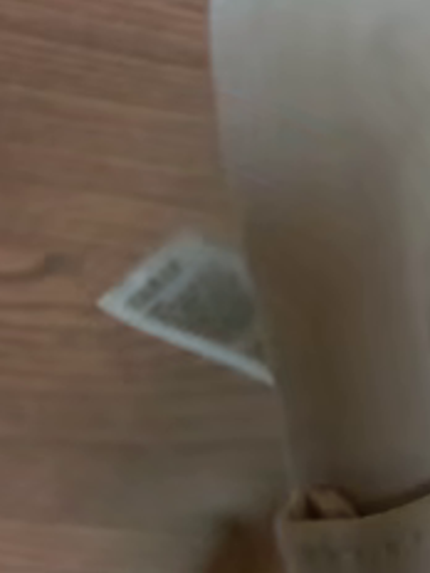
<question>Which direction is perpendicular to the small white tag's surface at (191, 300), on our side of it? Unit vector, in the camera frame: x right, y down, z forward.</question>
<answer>x=-0.22, y=0.13, z=-0.97</answer>
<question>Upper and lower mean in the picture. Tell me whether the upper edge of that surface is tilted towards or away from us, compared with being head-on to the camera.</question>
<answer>Towards</answer>
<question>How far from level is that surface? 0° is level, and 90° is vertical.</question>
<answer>1°</answer>
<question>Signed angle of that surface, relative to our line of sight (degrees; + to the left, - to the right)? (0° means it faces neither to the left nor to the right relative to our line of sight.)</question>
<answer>14</answer>
